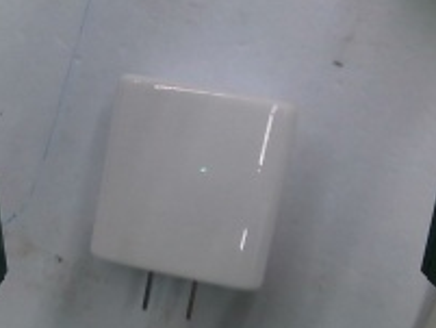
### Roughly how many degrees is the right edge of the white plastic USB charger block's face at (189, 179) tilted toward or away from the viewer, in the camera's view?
3 degrees toward the viewer

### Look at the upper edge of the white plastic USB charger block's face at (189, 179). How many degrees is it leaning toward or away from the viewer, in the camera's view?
5 degrees toward the viewer

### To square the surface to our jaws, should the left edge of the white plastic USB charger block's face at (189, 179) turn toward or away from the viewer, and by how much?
turn it 6 degrees toward the viewer

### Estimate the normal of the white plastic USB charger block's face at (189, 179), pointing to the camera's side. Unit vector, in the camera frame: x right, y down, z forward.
x=0.00, y=0.05, z=-1.00

